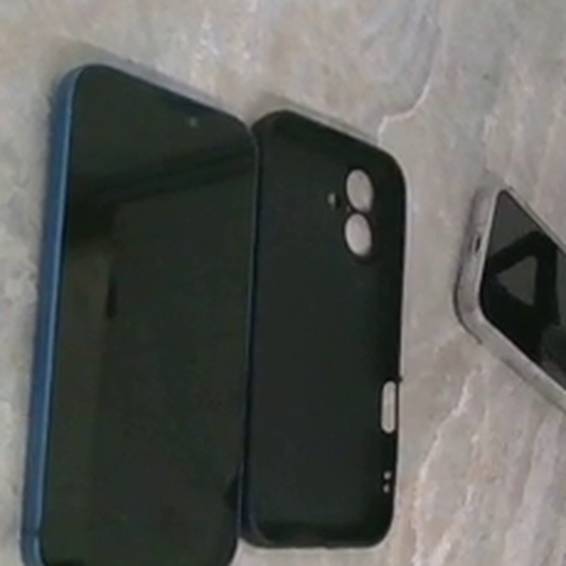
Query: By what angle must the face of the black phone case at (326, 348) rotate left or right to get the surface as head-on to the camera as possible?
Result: turn it 49 degrees left
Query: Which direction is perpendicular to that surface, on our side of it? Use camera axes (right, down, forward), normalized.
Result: (0.73, -0.13, -0.67)
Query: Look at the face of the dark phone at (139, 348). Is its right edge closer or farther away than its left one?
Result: farther away
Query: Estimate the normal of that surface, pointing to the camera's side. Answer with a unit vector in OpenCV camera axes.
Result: (0.70, -0.11, -0.71)
